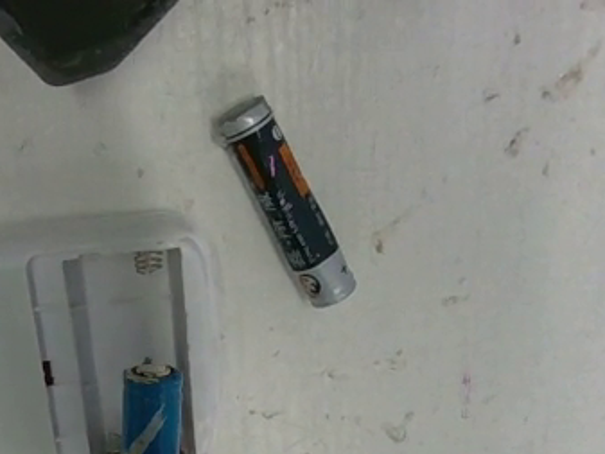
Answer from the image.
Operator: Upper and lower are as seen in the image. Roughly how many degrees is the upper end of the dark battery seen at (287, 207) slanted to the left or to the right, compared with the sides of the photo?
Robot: 27 degrees to the left
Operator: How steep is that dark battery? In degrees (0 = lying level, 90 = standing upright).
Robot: 0 degrees
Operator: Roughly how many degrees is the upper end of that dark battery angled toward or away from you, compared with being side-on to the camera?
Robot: 17 degrees toward me
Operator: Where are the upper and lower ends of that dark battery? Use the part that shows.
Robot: (236, 107) and (336, 303)
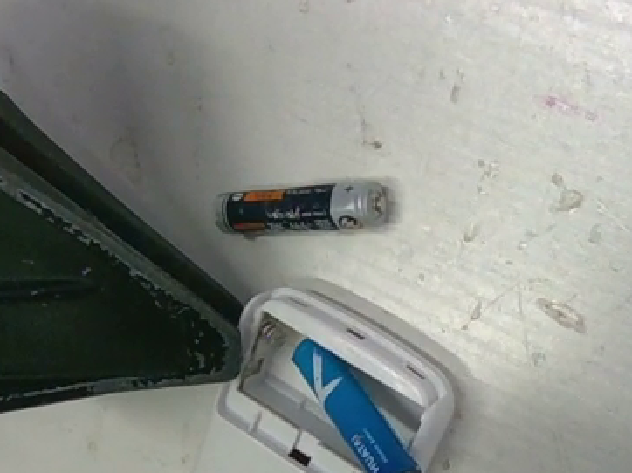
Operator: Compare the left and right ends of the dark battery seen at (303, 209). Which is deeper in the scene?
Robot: the left end
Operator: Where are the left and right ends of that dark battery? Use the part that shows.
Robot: (217, 215) and (387, 203)
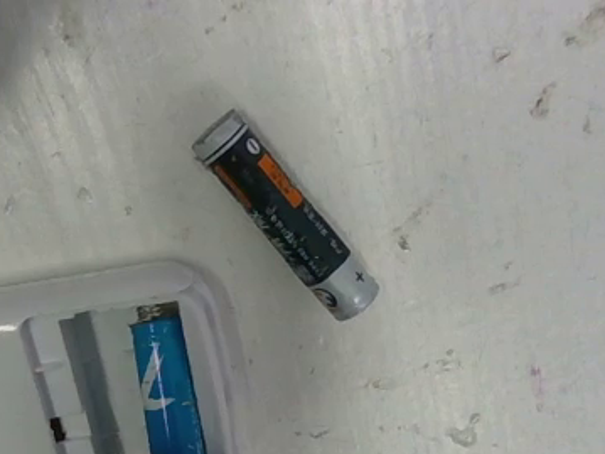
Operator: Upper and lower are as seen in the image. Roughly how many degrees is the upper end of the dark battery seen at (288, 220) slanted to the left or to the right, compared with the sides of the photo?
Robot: 40 degrees to the left
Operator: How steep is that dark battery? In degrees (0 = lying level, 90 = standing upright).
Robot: 0 degrees
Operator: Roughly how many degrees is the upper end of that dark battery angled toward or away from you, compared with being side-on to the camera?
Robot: 14 degrees toward me
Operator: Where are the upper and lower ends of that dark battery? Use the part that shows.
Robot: (211, 127) and (363, 311)
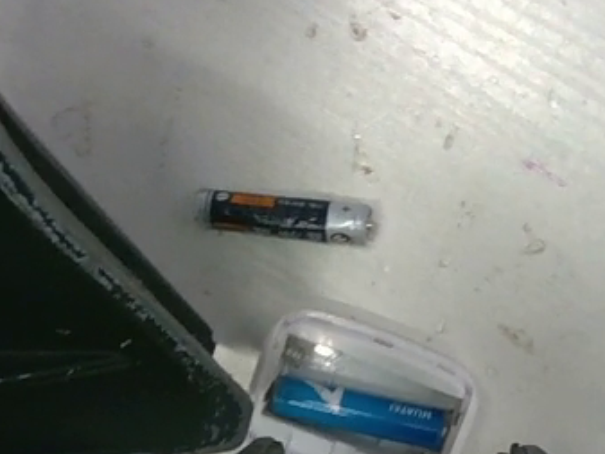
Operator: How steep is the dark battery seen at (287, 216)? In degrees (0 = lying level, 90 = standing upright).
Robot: 1 degree
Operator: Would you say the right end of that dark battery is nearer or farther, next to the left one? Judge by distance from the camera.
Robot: nearer
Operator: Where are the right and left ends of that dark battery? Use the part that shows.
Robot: (373, 226) and (199, 207)
